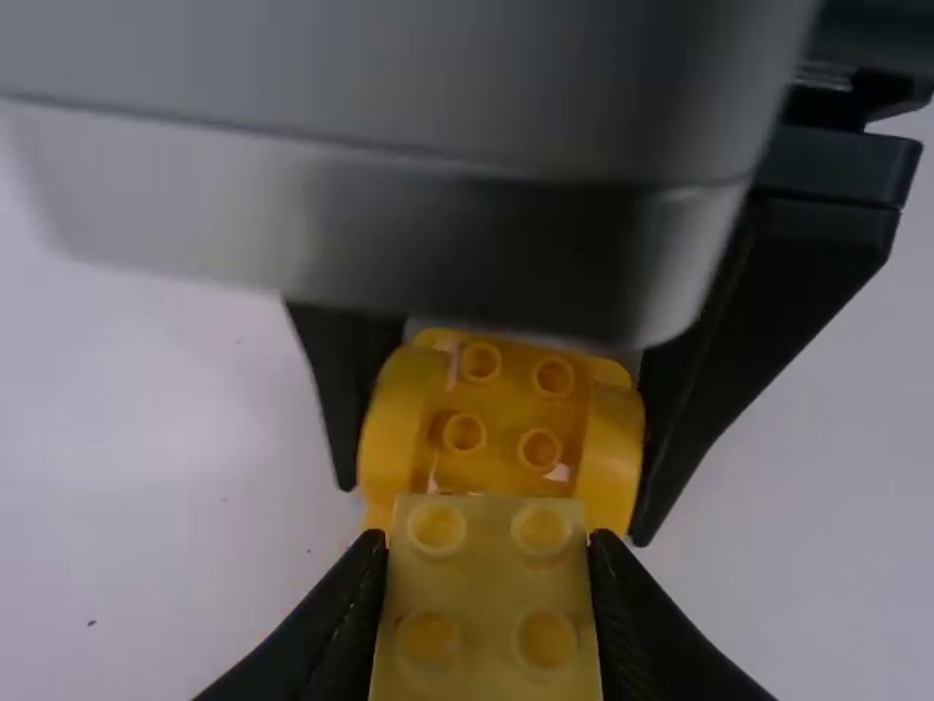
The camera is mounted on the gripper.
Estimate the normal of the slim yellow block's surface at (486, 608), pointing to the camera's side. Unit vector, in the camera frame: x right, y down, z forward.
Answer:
(0.01, -0.55, -0.83)
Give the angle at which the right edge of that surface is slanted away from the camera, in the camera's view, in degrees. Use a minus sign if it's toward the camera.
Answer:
2
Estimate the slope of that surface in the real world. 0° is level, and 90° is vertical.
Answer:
16 degrees
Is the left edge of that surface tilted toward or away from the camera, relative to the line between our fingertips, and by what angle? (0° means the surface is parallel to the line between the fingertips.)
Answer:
2 degrees toward
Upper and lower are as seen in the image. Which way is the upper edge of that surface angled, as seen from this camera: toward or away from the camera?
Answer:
away
